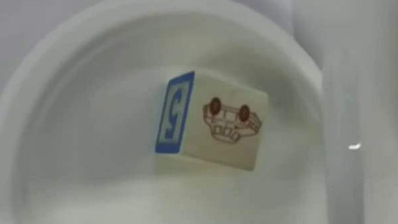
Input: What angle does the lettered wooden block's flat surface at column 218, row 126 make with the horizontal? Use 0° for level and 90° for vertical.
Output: 9 degrees
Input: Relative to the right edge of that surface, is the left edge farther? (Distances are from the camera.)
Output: no
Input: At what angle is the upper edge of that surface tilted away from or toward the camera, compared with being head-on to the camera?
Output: away from the camera by 3 degrees
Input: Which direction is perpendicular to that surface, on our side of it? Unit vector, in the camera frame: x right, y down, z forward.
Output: x=0.22, y=-0.08, z=-0.97
